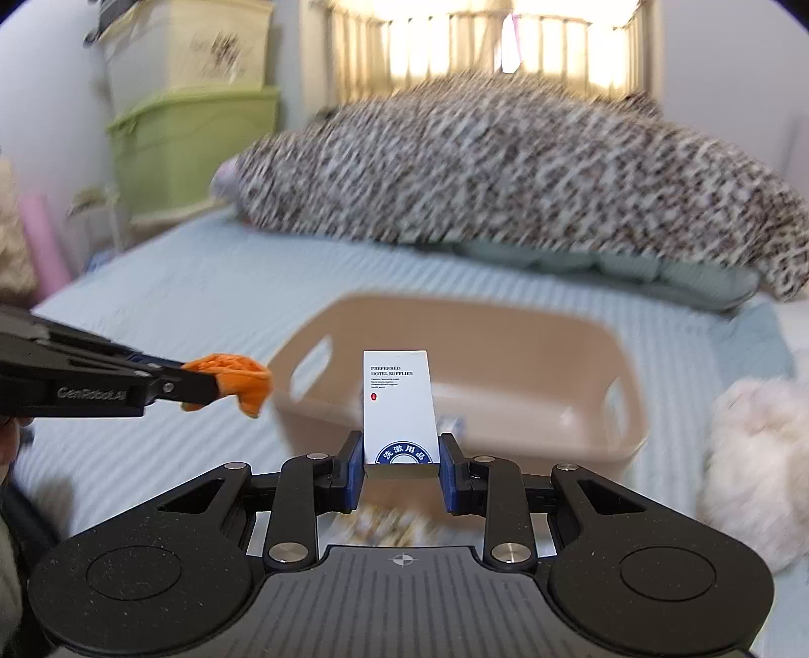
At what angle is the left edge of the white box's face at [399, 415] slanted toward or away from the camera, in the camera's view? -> Away from the camera by 2°
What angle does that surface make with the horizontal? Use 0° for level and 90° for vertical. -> 11°
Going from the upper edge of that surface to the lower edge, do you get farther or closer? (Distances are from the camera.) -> Closer
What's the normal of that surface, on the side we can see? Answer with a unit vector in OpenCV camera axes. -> (-0.02, -0.74, -0.67)
